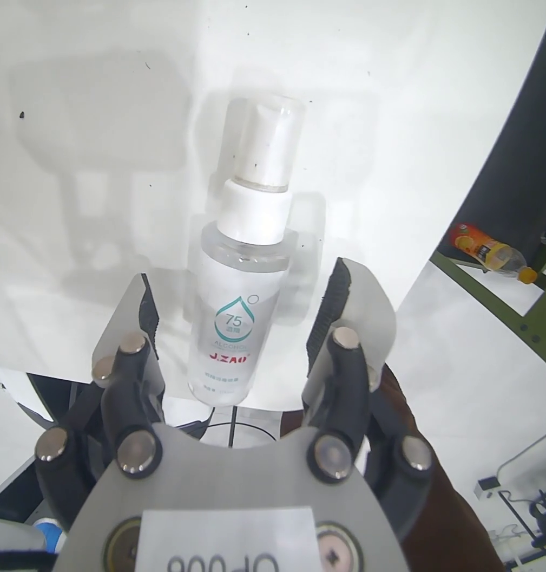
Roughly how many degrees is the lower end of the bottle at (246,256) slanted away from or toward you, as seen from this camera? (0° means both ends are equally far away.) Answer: Away by 18 degrees
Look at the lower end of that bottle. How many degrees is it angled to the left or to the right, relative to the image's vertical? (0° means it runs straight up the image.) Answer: Left by 12 degrees
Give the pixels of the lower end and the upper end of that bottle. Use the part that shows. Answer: (215,406) and (280,96)
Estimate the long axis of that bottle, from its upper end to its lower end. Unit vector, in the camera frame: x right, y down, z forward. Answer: [-0.23, 0.92, 0.31]
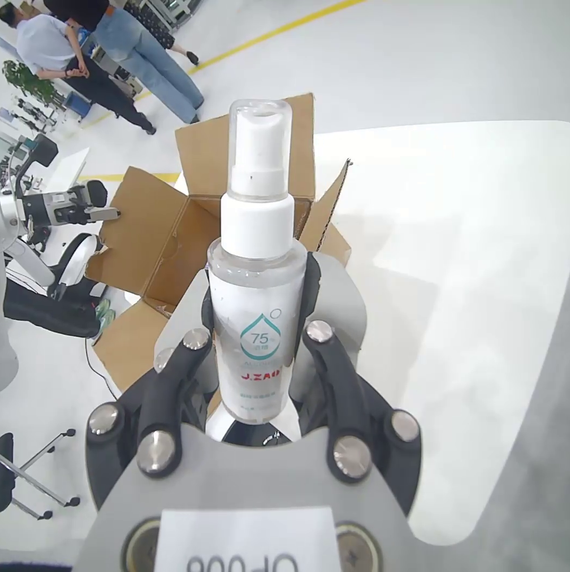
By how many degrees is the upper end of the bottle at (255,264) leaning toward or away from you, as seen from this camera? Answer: Toward by 25 degrees
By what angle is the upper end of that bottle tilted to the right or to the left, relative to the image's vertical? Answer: Right by 1 degree
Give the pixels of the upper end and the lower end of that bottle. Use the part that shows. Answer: (258,100) and (252,423)
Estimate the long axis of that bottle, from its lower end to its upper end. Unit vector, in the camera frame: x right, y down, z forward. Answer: [0.06, -0.93, -0.37]
